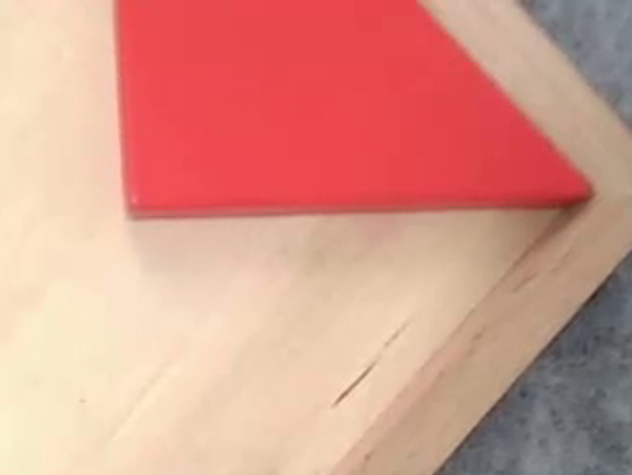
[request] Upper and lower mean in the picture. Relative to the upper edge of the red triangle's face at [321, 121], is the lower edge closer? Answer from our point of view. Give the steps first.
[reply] Normal (right, down, forward): [0.25, -0.14, -0.96]
Result: yes
